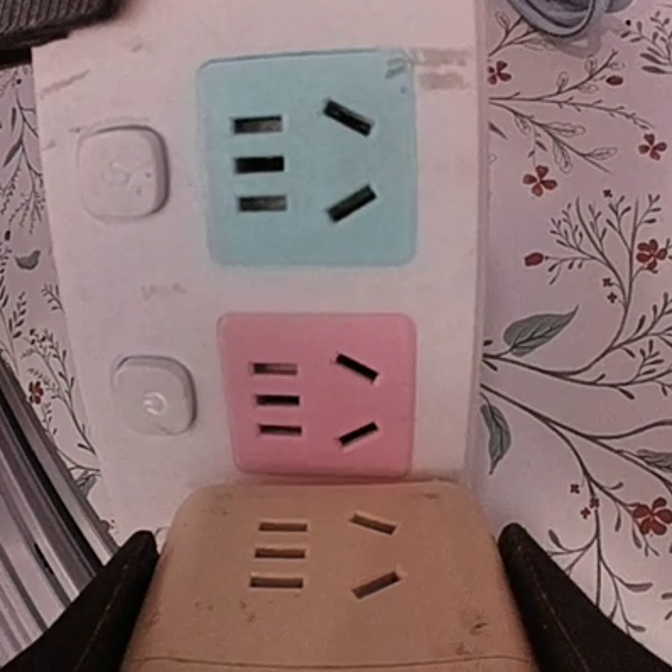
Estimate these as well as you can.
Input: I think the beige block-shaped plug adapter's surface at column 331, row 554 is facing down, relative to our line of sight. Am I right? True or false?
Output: False
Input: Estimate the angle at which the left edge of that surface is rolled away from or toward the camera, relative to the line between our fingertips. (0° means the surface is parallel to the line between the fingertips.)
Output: 0 degrees
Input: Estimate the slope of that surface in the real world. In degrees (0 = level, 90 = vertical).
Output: 56 degrees
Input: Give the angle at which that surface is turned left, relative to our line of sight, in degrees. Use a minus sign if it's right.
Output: 2
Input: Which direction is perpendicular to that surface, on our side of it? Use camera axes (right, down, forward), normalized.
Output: [-0.02, -0.92, -0.40]
